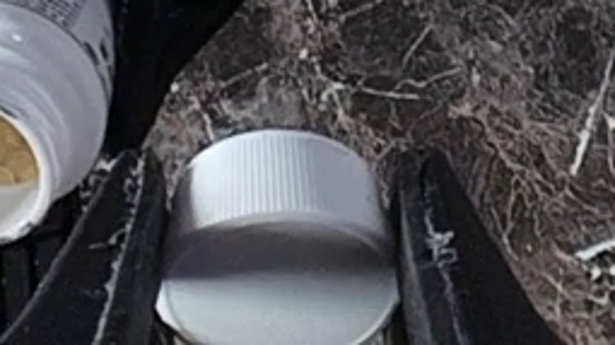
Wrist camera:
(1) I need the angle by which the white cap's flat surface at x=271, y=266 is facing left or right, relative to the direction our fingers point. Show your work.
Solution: Normal (right, down, forward): [0.02, 0.61, -0.79]
Fingers: [-0.02, -0.80, 0.59]
Result: 0 deg
